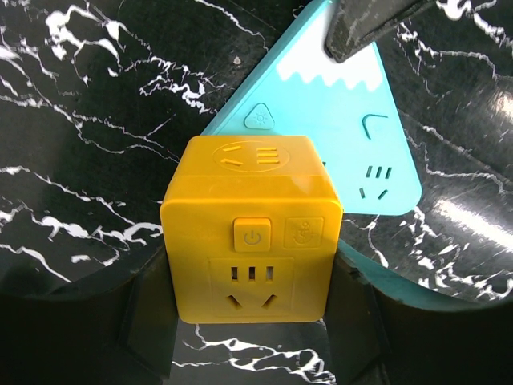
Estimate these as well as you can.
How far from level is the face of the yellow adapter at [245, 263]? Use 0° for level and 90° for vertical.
17 degrees
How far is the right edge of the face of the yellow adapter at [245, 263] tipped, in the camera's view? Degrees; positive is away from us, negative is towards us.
0
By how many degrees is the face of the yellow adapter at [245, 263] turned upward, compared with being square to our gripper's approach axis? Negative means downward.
21
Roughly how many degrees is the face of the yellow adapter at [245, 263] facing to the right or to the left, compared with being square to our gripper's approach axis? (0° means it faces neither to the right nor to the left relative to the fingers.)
Right by 2 degrees
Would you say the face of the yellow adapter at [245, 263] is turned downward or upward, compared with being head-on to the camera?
Down
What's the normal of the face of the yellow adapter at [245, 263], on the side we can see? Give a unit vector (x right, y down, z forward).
[0.03, 0.47, -0.88]
